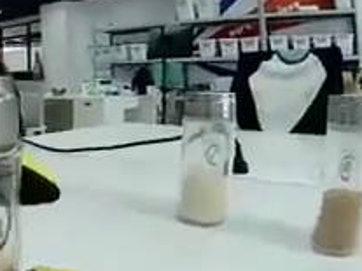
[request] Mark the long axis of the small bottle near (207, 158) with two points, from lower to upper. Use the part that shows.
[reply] (200, 223) and (208, 93)
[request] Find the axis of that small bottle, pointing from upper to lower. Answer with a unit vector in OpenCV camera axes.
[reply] x=-0.02, y=0.99, z=0.12
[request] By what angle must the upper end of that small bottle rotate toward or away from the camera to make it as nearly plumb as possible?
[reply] turn it 1 deg toward the camera
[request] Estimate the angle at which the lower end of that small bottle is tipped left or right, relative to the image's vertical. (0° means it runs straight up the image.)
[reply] 3 deg left
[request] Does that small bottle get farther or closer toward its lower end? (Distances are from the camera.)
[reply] farther
